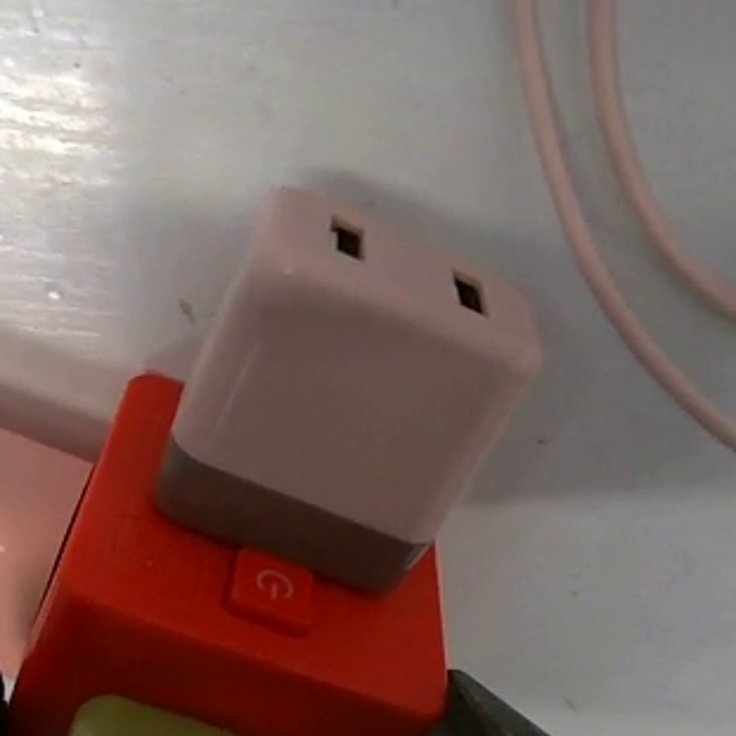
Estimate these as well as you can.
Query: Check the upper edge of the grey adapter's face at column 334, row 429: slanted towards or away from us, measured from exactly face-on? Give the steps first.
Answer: Normal (right, down, forward): [0.04, 0.41, -0.91]
Result: Towards
